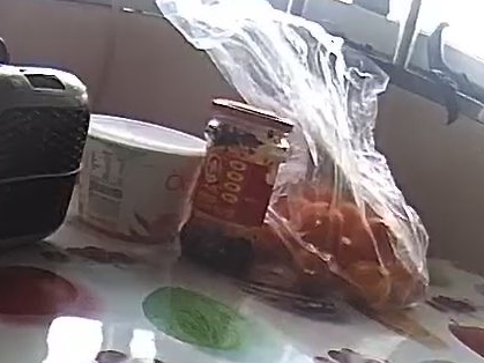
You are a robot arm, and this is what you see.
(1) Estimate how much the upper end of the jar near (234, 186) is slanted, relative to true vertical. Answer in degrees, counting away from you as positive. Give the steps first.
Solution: Ends: upper (256, 106); lower (211, 267)
Axis, lower to upper (right, down, forward): [0.28, -0.94, -0.19]
Up: [0.26, -0.95, -0.19]
Result: 0
